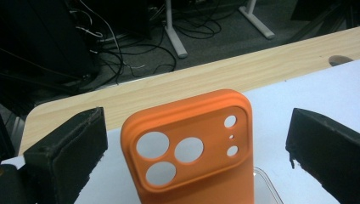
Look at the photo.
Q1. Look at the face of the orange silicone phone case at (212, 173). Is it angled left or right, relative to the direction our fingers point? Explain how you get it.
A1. Normal (right, down, forward): (0.25, 0.35, -0.90)
Fingers: (0.00, -0.30, 0.95)
Result: right

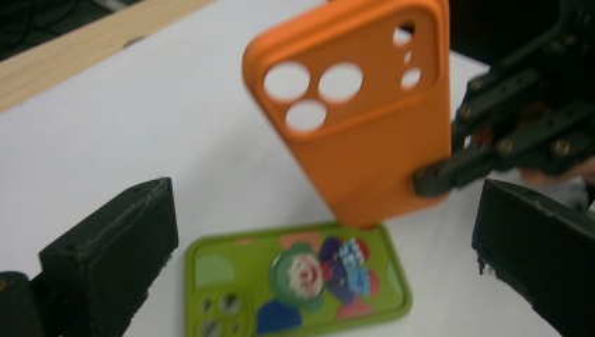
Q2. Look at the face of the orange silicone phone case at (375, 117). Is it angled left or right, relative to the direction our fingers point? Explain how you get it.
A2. Normal (right, down, forward): (0.12, 0.78, -0.62)
Fingers: (0.00, -0.30, 0.95)
Result: right

